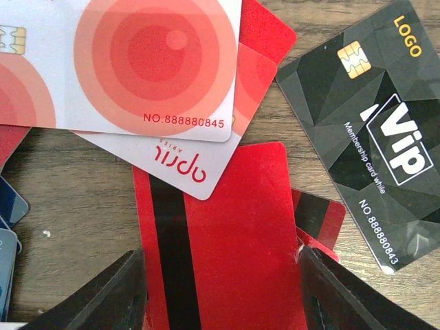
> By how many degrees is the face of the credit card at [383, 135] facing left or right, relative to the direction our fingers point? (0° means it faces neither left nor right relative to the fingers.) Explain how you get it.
Normal (right, down, forward): x=0.01, y=0.06, z=-1.00
Fingers: x=0.01, y=-0.41, z=0.91
Result: right by 1°
